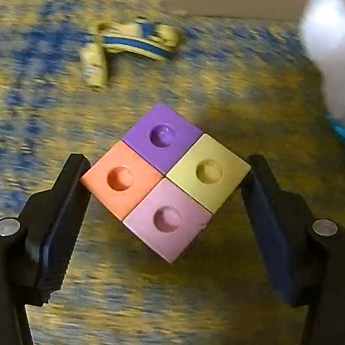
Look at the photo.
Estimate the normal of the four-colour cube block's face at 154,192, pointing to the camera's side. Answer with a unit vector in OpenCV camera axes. (-0.03, -0.32, -0.95)
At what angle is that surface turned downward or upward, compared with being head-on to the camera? 15° upward
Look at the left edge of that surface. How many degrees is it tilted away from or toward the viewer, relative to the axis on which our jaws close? 4° away from the viewer
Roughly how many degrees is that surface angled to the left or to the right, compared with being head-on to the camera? 5° to the left
